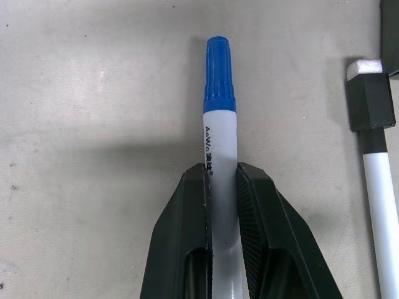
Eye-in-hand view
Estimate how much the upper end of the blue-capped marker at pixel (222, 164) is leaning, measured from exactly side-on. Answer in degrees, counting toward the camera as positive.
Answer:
-8
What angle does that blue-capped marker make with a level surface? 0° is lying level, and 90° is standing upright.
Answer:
2 degrees
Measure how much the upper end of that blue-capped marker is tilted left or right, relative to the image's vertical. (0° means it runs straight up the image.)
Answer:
Left by 3 degrees
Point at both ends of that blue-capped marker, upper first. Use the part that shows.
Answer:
(217, 36) and (228, 298)
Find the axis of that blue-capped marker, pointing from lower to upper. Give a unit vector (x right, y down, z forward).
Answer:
[-0.03, -0.99, 0.17]
